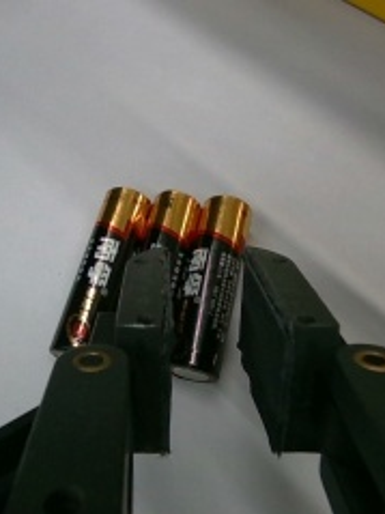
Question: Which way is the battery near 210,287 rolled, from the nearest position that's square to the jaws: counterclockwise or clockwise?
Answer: clockwise

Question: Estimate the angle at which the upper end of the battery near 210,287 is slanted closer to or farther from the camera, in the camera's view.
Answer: 20° farther from the camera

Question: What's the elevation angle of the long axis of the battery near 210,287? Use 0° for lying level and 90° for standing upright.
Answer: 5°

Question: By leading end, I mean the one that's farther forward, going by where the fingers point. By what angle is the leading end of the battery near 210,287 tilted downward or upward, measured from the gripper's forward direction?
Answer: 50° upward

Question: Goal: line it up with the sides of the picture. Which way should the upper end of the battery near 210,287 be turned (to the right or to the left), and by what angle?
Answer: turn it 12° to the left

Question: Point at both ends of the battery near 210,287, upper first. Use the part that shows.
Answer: 229,196 and 190,379

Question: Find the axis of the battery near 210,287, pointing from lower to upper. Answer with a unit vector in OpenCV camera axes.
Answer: (0.21, -0.90, 0.38)

